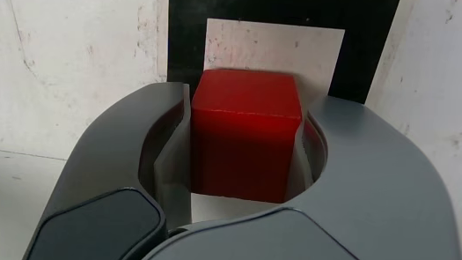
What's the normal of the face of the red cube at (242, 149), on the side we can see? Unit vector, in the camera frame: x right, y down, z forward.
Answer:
(-0.07, 0.33, -0.94)
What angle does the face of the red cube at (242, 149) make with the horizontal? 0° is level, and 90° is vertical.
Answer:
11 degrees
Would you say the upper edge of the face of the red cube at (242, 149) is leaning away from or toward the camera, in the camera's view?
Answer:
toward
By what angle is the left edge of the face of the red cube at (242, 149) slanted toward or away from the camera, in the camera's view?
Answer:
away by 3 degrees
